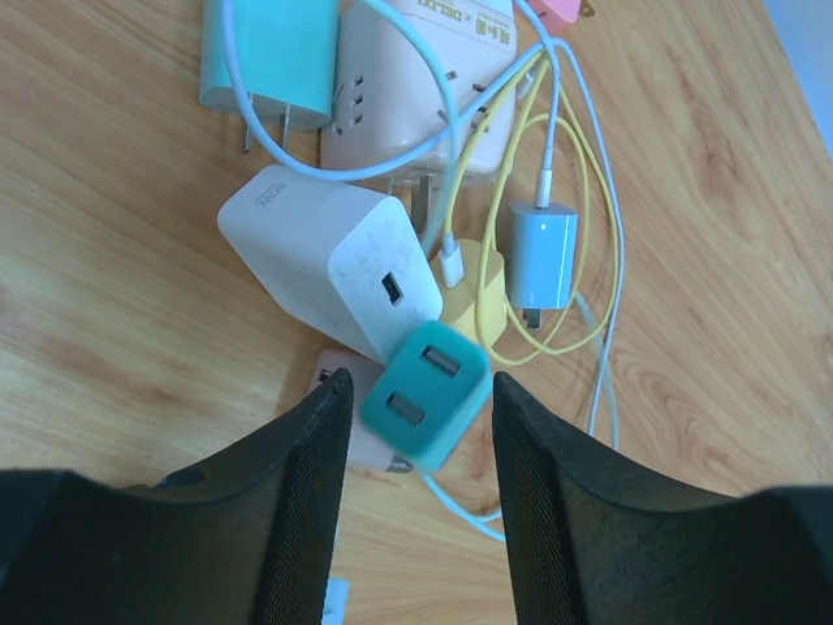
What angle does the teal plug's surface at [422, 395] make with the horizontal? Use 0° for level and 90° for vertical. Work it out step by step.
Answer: Normal (right, down, forward): (-0.23, -0.39, -0.89)
Up: (0.56, 0.06, -0.83)
Result: 54°
